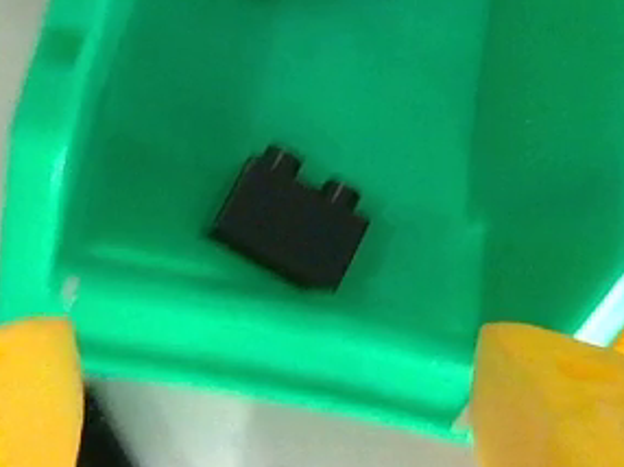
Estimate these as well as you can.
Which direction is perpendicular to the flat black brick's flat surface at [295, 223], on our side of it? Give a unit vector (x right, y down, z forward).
x=0.22, y=-0.09, z=-0.97

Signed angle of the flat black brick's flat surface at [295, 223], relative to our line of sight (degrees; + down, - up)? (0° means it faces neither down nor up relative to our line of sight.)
-6

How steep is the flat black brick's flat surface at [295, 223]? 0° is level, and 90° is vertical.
2°.

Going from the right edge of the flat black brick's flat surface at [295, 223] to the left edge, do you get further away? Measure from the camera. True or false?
False.

